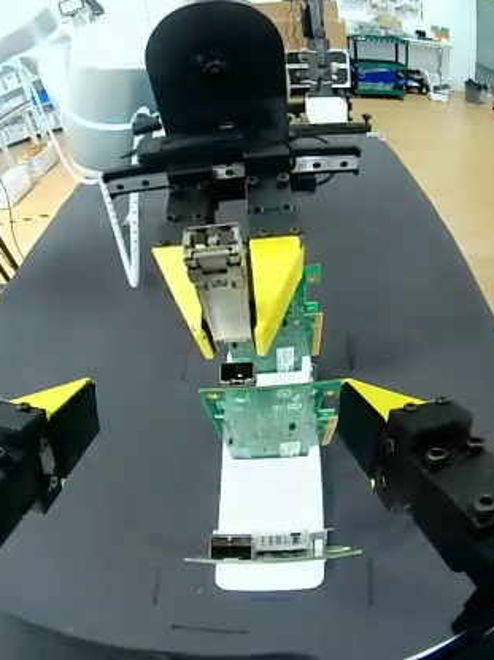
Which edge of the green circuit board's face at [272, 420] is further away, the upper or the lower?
the lower edge
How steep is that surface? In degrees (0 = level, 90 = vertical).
89 degrees
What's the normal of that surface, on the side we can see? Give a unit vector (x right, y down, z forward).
[0.01, 0.79, -0.61]
